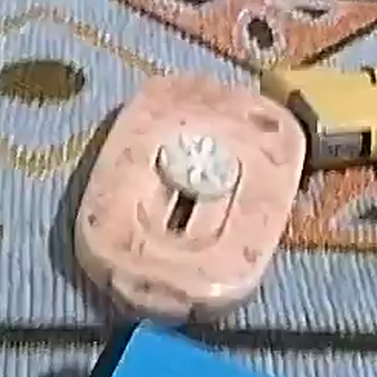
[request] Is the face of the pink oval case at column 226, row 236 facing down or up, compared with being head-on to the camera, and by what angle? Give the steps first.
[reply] Normal (right, down, forward): [0.18, -0.70, -0.69]
Result: up by 43°
